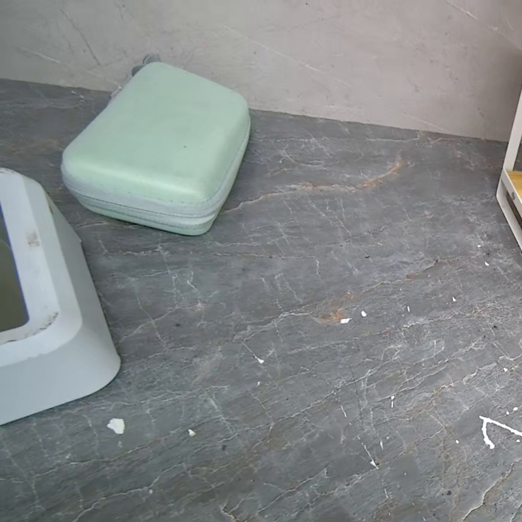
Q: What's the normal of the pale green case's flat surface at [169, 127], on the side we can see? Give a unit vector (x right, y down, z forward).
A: x=0.08, y=-0.74, z=-0.67
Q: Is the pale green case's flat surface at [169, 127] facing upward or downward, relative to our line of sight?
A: up
